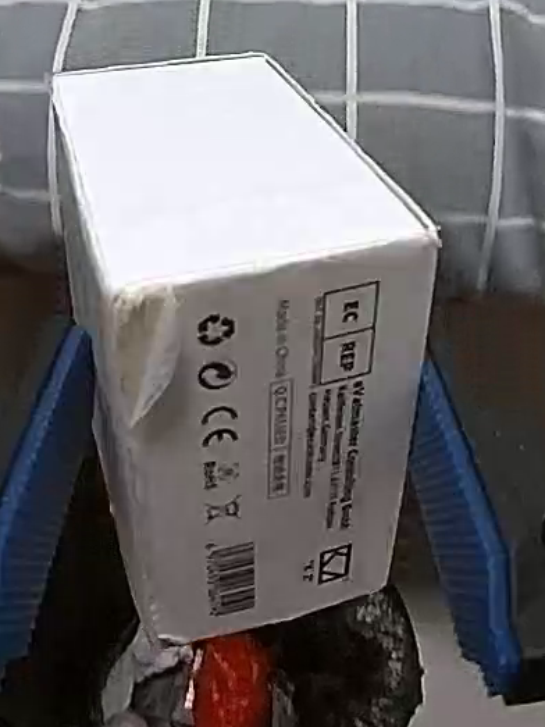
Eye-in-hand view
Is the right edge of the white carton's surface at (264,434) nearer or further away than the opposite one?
Further away
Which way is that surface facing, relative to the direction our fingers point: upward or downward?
Down
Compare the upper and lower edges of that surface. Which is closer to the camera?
Upper
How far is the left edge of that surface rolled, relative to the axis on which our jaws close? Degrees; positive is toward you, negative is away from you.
14
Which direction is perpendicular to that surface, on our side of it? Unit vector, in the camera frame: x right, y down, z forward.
x=0.26, y=0.61, z=-0.74
